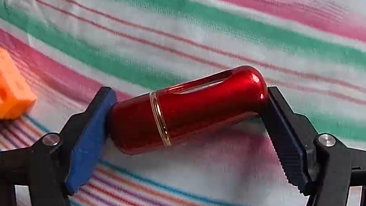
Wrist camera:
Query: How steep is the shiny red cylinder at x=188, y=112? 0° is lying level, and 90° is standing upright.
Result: 1 degree.
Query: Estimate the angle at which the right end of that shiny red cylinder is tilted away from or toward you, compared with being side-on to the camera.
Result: 1 degree away from me.
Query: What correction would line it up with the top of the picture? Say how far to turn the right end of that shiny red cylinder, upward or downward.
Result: Turn it 18 degrees downward.
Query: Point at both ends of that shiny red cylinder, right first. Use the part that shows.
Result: x=265, y=83 and x=109, y=134
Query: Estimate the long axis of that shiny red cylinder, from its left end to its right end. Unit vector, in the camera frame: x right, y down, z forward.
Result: [0.95, -0.32, 0.00]
